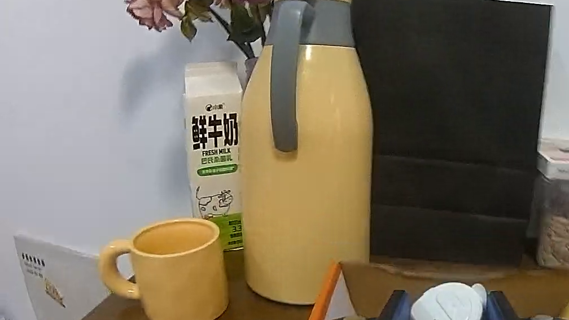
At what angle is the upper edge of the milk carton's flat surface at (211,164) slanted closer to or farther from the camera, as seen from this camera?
Closer by 11°.

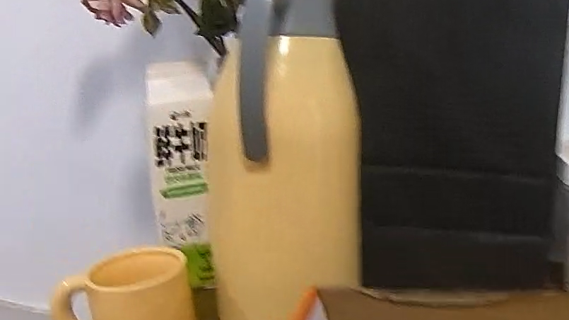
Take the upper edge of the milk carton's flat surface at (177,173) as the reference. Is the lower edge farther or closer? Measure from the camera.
Farther.

